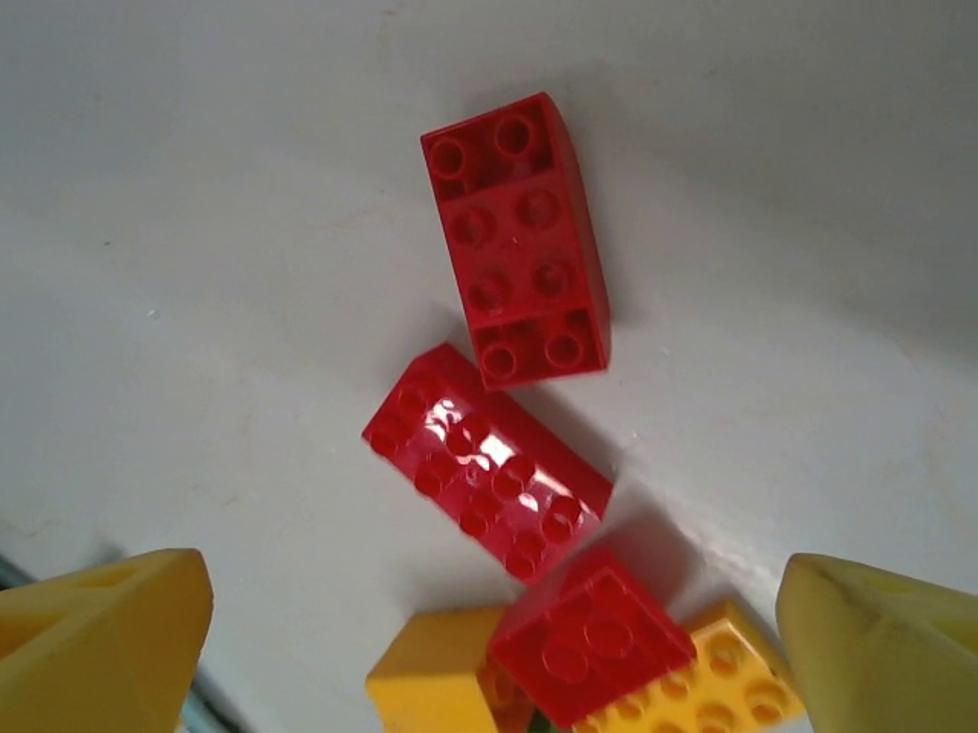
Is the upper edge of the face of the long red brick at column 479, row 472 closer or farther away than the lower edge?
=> closer
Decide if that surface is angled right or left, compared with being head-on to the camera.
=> left
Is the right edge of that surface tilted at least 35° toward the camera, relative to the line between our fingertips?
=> no
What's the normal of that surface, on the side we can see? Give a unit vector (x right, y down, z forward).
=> x=-0.32, y=0.22, z=-0.92
